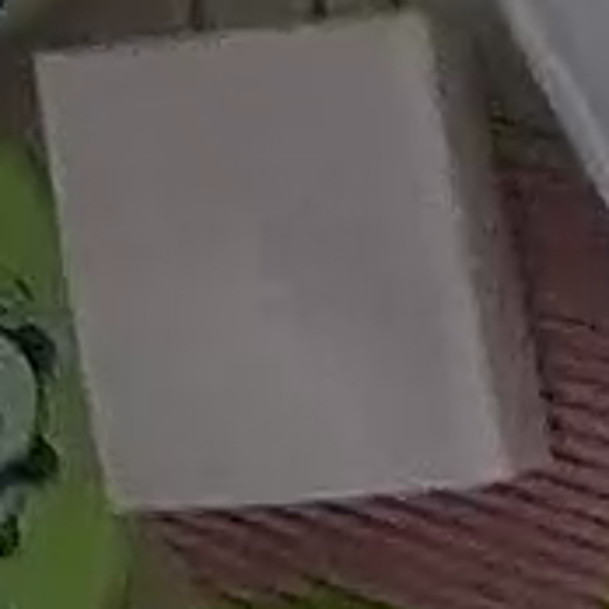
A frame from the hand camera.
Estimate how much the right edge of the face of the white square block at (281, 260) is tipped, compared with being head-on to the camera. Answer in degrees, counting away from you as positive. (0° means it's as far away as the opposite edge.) -18
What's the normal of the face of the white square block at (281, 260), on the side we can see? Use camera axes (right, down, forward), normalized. x=-0.31, y=0.03, z=-0.95
